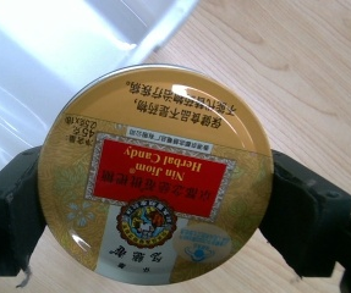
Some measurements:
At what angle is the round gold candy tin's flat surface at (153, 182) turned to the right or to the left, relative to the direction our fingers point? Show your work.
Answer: Normal (right, down, forward): x=0.17, y=0.30, z=-0.94
Fingers: x=-0.18, y=-0.31, z=0.93
Result: 0°
